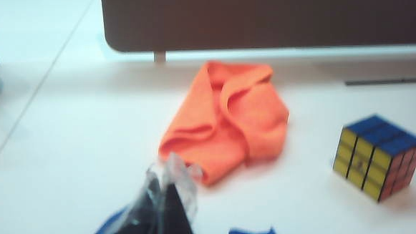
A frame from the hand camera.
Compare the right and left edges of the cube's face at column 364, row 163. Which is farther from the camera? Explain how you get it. Normal (right, down, forward): x=-0.85, y=0.24, z=-0.47
Result: left
